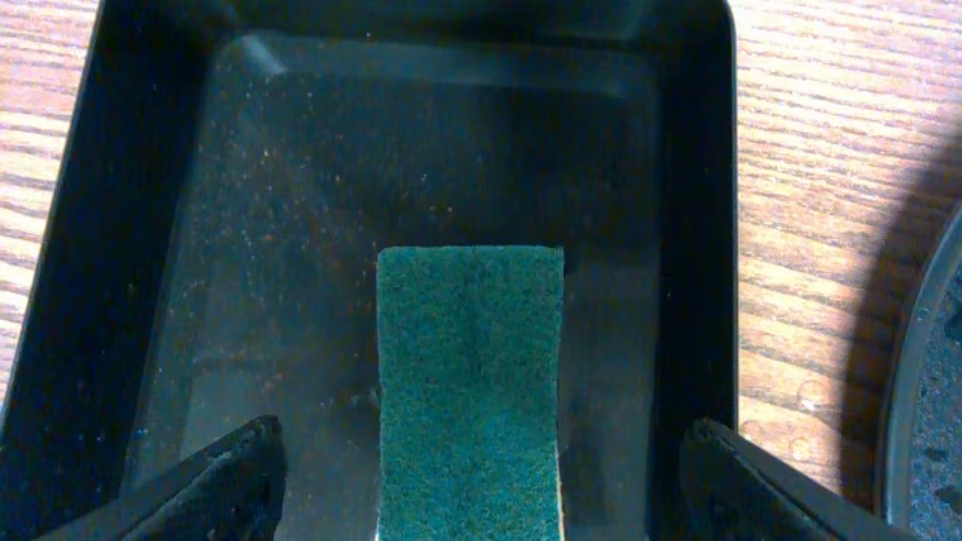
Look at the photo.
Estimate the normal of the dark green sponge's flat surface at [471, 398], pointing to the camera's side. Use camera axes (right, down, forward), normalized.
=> [0.00, -0.18, -0.98]
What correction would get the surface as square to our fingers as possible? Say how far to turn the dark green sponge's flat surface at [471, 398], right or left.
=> 0°
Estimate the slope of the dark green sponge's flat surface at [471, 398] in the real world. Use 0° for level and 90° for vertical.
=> 0°
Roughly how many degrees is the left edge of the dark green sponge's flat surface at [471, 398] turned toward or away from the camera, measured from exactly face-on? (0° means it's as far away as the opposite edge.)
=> away by 1°
